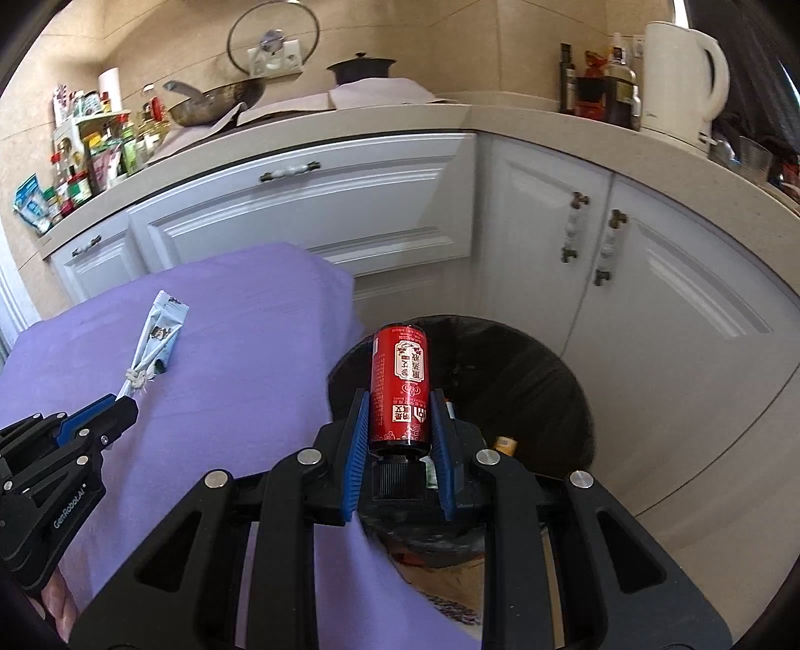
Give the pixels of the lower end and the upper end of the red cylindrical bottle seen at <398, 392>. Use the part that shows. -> <397, 459> and <399, 324>
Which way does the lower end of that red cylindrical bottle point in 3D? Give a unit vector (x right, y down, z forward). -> [-0.01, 0.81, -0.58]
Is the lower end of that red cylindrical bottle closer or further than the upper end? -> Closer.
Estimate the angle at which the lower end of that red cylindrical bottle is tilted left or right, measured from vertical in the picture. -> 1 deg left.
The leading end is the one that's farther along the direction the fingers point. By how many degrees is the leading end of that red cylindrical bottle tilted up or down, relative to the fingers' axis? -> 39 deg up.
